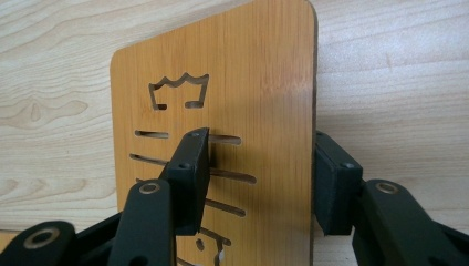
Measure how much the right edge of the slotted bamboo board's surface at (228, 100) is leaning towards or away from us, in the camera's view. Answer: 35 deg towards
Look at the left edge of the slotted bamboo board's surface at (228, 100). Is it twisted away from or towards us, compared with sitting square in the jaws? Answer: away
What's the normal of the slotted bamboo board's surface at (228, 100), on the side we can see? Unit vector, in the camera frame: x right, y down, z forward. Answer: x=-0.56, y=0.07, z=-0.83
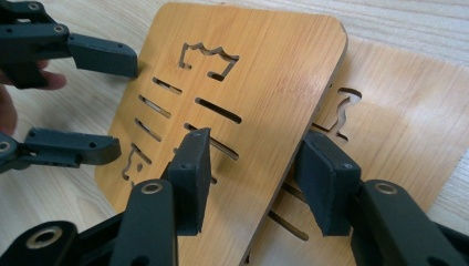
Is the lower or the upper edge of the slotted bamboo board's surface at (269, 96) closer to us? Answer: lower
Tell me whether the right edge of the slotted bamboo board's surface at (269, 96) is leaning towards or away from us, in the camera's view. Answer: towards
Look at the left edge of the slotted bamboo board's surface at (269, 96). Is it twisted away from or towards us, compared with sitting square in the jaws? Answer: away
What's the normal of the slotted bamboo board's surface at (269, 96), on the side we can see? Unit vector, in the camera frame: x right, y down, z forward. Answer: x=-0.55, y=-0.17, z=-0.82
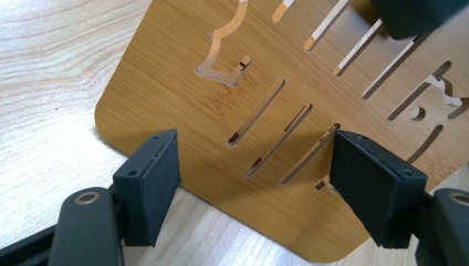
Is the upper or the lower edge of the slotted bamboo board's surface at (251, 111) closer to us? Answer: upper
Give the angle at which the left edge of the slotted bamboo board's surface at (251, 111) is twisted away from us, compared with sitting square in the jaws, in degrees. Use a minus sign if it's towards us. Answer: -1
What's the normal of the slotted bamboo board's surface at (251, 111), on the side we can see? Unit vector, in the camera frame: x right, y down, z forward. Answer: x=0.01, y=0.33, z=-0.94
